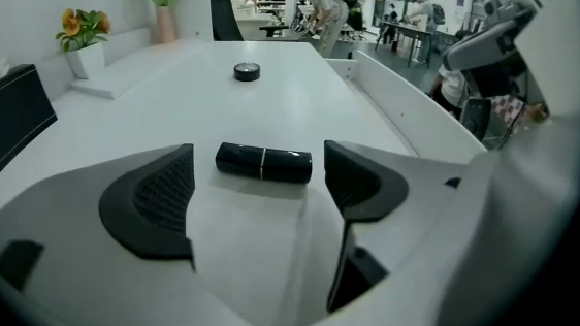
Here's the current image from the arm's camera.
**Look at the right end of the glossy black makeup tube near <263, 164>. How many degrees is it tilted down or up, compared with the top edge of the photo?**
8° down

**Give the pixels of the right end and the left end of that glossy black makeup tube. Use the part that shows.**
<311, 169> and <216, 155>

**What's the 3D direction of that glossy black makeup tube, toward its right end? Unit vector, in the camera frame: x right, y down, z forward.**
[0.99, 0.10, 0.05]

